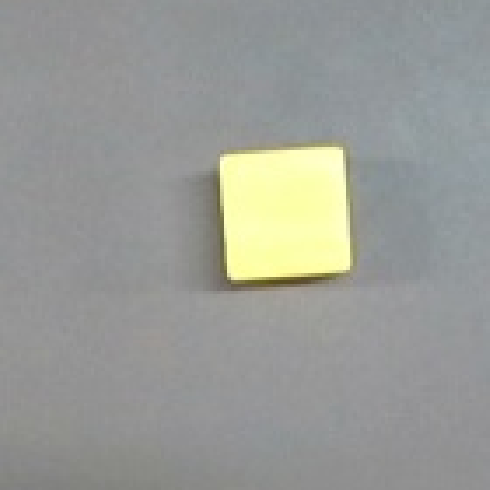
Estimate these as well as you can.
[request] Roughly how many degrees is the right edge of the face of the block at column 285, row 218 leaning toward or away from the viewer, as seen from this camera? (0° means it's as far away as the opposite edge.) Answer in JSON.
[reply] {"direction": "toward", "degrees": 4}
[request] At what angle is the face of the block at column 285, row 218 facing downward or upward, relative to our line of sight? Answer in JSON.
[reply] {"direction": "up", "degrees": 1}
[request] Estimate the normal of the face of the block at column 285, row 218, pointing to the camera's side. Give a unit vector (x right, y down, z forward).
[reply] [-0.10, 0.01, -0.99]
